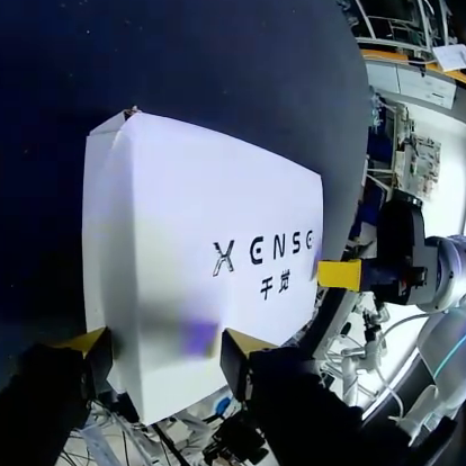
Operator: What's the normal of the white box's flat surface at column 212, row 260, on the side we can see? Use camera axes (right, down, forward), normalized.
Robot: (0.77, 0.11, -0.63)
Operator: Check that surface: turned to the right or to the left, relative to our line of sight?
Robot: right
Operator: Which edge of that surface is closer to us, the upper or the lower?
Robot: upper
